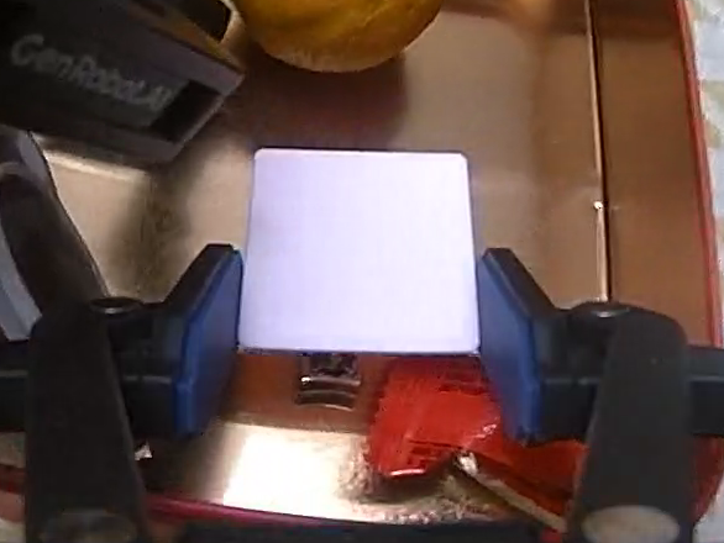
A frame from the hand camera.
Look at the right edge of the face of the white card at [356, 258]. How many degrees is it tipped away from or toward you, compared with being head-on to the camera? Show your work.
Normal (right, down, forward): (0.05, -0.40, -0.92)
Result: Away by 3°
